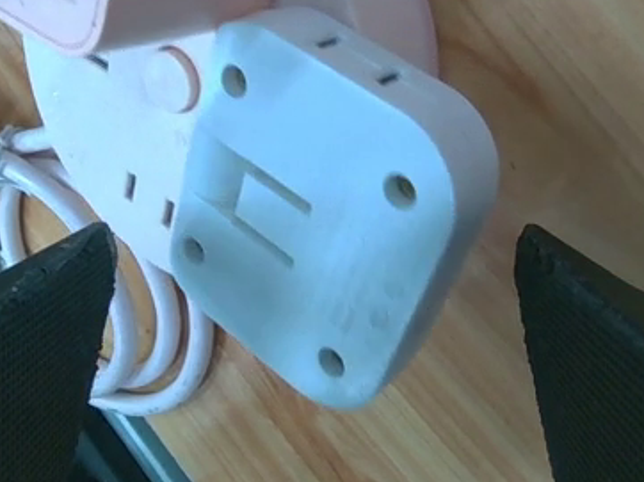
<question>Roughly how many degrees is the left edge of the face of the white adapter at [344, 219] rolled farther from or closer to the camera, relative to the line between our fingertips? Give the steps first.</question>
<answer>Normal (right, down, forward): [-0.59, 0.37, -0.72]
Line between the fingertips: [1.00, 0.00, -0.03]
Result: farther from the camera by 34°</answer>
